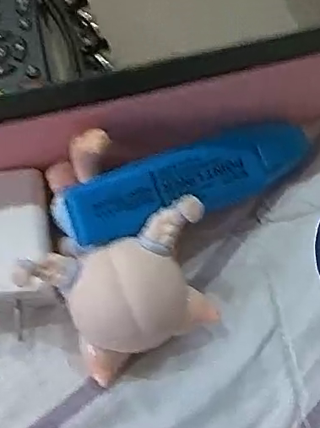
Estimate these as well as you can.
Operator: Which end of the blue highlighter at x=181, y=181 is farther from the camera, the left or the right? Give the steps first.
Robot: Ends: right x=307, y=136; left x=53, y=219
Axis, left to right (right, down, forward): (0.86, -0.29, 0.42)
Result: the right end
